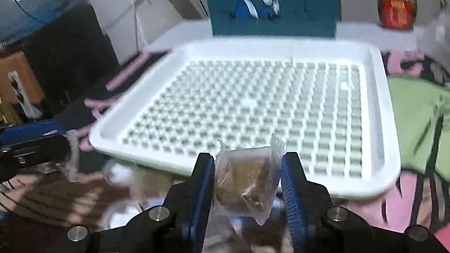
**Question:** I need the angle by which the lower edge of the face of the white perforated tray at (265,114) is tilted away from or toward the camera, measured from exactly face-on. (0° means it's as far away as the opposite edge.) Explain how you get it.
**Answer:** Normal (right, down, forward): x=-0.19, y=-0.75, z=-0.63
Result: 52 deg toward the camera

